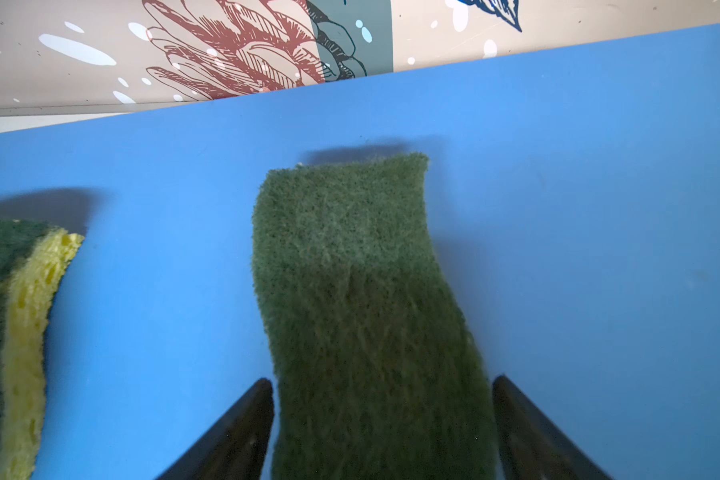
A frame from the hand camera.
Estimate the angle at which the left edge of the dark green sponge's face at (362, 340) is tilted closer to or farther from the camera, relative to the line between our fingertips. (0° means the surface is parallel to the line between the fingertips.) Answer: Farther by 2 degrees
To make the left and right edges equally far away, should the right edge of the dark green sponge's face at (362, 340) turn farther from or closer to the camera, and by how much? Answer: Turn it farther from the camera by 6 degrees
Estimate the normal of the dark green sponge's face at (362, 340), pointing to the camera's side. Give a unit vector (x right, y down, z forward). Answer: [-0.11, -0.32, -0.94]
